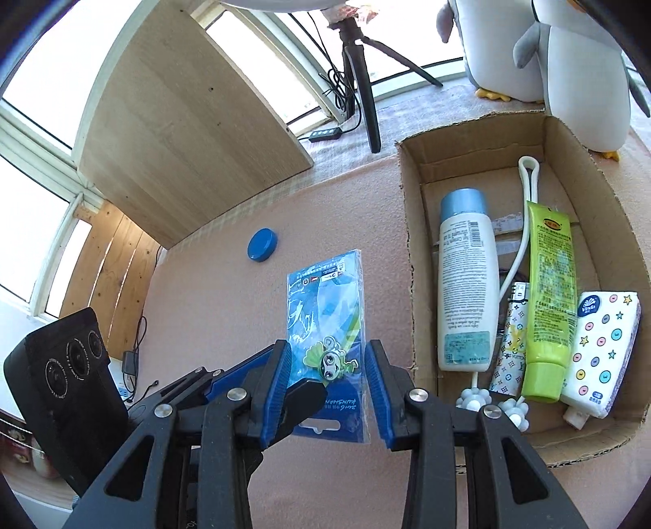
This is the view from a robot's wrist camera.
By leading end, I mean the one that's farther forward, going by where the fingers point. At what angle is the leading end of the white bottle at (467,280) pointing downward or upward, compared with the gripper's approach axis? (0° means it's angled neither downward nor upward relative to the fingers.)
55 degrees up
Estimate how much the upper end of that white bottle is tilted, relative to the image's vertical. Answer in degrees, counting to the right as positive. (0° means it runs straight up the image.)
-1
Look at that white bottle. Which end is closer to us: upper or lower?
lower
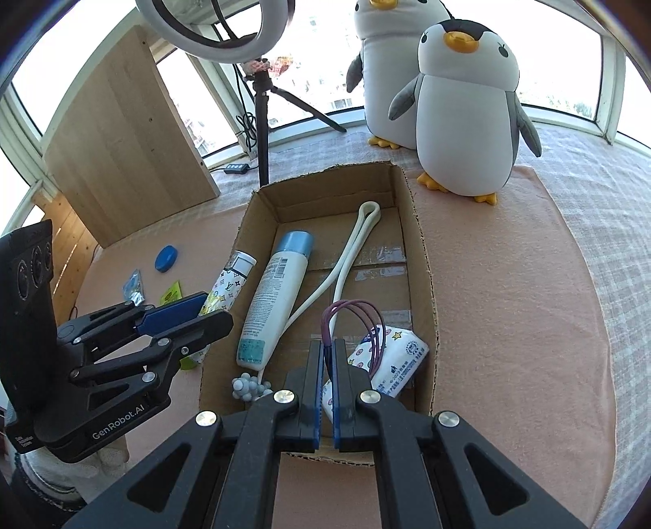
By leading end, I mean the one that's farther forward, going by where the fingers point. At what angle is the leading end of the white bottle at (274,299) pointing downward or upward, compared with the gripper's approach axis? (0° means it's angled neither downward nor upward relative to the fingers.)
47 degrees up
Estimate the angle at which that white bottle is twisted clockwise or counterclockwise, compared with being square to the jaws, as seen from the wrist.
21 degrees CW
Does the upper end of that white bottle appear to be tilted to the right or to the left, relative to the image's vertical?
right
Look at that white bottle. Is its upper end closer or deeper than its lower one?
deeper
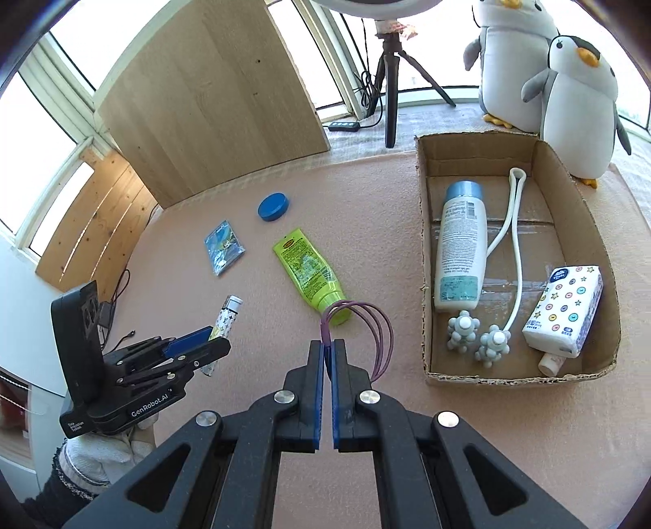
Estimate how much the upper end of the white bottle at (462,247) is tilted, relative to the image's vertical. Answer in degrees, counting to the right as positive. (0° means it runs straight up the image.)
4
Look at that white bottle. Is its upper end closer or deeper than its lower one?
deeper
